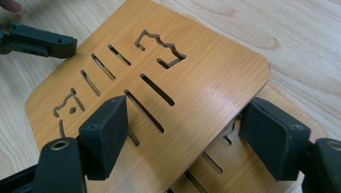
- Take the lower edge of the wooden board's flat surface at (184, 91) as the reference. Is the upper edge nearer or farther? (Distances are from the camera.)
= Farther.
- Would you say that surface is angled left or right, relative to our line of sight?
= Left.
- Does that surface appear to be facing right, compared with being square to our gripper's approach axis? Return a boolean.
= False
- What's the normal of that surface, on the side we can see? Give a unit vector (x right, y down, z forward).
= [-0.29, -0.32, -0.90]
